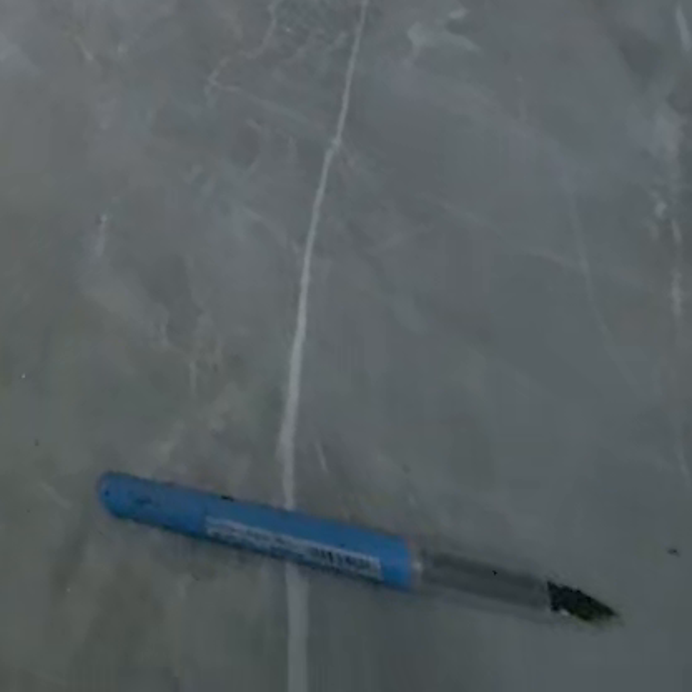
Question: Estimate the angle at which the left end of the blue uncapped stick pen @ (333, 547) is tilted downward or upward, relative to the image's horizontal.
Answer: Up by 13°

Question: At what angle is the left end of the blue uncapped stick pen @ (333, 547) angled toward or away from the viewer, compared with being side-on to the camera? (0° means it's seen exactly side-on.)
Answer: Away by 1°

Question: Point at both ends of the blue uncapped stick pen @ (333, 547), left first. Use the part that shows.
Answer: (98, 491) and (617, 615)

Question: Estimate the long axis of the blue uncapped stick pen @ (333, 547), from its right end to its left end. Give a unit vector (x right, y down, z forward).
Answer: x=-1.00, y=-0.02, z=-0.01

